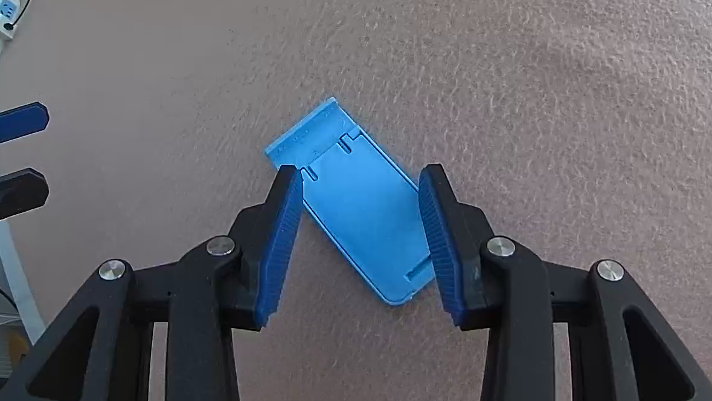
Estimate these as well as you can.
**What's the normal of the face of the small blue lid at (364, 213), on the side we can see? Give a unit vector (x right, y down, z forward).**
(-0.30, -0.13, -0.95)

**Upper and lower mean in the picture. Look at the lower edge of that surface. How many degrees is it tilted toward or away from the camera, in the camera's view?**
toward by 6 degrees

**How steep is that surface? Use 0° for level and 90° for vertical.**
4 degrees

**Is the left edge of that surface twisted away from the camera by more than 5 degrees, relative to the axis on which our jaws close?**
yes

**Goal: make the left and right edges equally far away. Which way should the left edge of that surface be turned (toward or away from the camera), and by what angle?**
turn it toward the camera by 16 degrees

